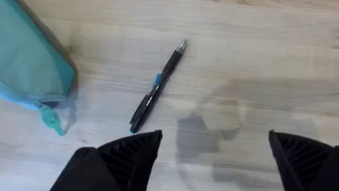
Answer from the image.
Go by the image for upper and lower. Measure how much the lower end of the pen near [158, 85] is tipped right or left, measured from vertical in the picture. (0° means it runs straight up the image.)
31 degrees left.
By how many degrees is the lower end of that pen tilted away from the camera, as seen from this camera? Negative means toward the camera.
6
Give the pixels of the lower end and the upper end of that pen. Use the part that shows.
[130, 131] and [186, 39]
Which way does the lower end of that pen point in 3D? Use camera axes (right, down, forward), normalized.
x=-0.51, y=0.85, z=0.11
